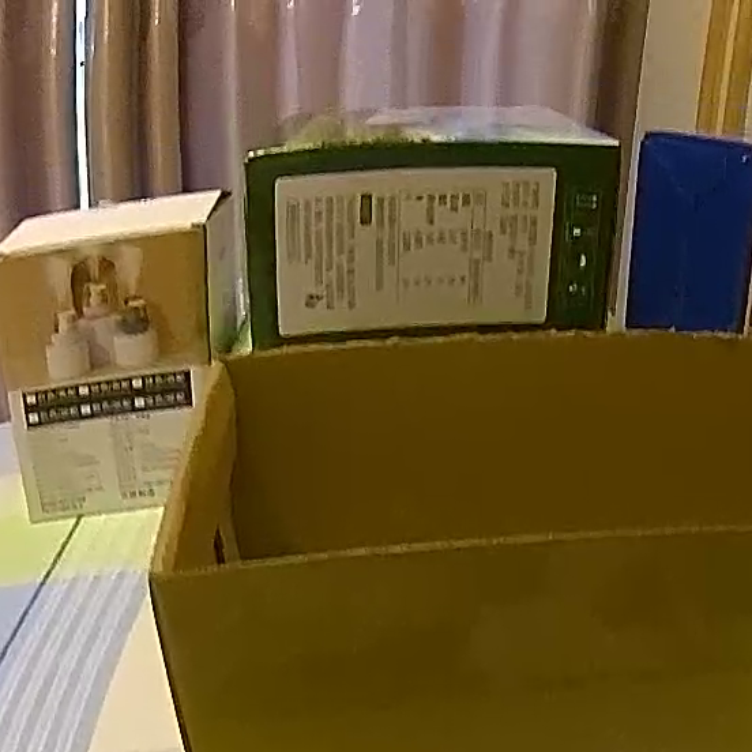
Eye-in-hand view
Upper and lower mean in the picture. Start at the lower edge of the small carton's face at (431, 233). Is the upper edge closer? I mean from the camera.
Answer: yes
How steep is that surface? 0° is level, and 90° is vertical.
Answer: 89°
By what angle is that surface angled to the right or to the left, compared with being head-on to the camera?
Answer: right by 2°
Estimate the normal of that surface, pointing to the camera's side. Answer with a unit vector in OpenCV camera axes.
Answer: [0.00, 0.30, -0.95]
